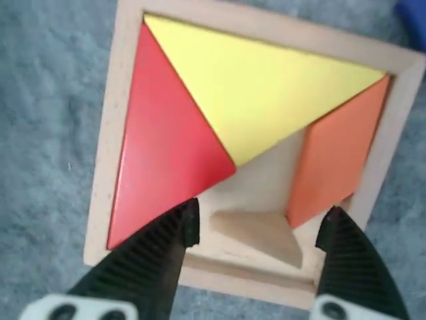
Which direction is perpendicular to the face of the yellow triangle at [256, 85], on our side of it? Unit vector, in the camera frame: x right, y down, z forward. [-0.01, 0.22, -0.97]
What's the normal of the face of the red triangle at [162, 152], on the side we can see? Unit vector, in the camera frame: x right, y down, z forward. [-0.02, 0.22, -0.98]
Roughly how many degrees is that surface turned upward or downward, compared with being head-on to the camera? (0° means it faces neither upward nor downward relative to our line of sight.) Down by 11°
